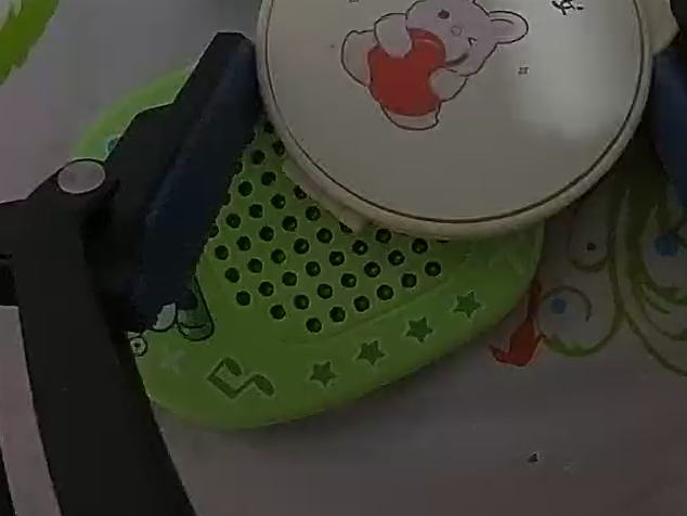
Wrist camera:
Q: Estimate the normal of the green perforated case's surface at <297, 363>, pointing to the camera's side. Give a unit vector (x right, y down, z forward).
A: (-0.12, -0.06, -0.99)
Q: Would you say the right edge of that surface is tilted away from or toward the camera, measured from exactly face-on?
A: Toward.
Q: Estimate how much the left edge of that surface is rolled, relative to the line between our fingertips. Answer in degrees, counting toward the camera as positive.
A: 1
